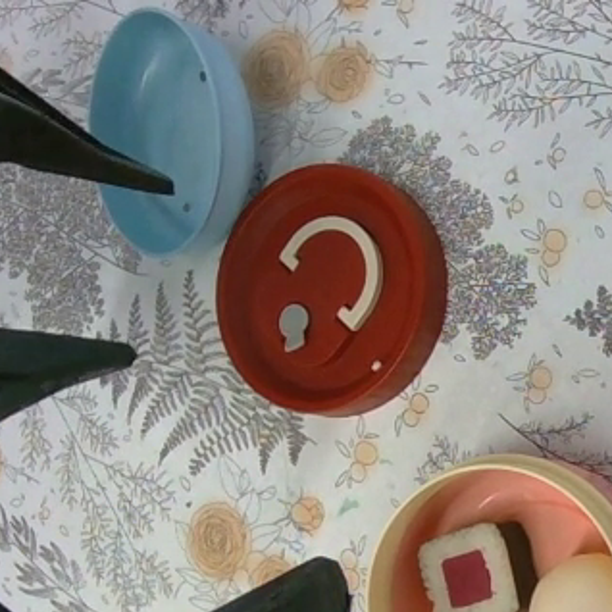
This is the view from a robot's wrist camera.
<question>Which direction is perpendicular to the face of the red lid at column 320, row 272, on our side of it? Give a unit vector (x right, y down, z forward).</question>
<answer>(-0.61, -0.18, -0.77)</answer>
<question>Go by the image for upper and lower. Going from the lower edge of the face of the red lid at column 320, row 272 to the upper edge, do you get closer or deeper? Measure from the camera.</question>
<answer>Deeper.</answer>
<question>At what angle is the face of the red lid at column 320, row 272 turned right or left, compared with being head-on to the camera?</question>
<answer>Left by 37 degrees.</answer>
